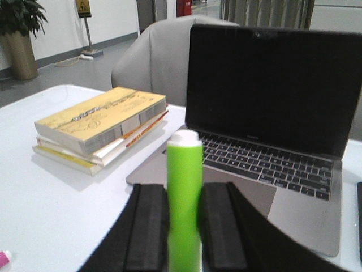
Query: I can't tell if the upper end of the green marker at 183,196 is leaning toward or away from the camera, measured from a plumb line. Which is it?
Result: Away from the camera.
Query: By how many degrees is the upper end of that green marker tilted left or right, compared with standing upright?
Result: Right by 2 deg.
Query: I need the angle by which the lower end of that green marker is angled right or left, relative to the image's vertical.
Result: Right by 1 deg.
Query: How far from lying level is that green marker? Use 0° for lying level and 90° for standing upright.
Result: 67 deg.
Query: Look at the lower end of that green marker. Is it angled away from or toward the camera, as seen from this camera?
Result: Away from the camera.
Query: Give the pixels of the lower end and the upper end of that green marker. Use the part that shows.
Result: 185,271 and 182,130
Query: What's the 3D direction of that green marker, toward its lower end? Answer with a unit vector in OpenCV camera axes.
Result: [0.02, 0.99, 0.15]
